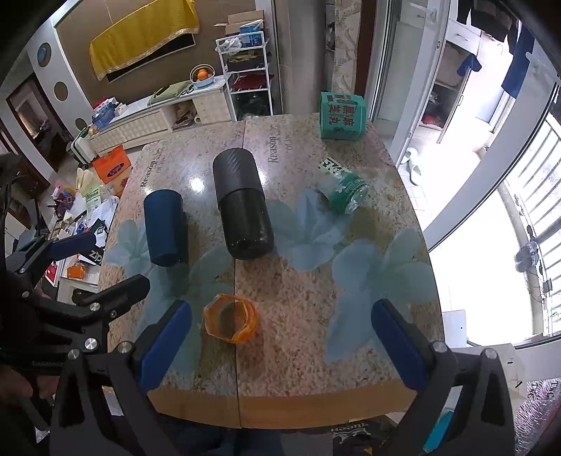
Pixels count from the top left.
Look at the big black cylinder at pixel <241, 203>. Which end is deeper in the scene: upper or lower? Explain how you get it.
Ends: lower <254, 258>; upper <229, 148>
Axis, upper to lower (right, down, forward): [0.27, 0.89, -0.36]
Result: Upper.
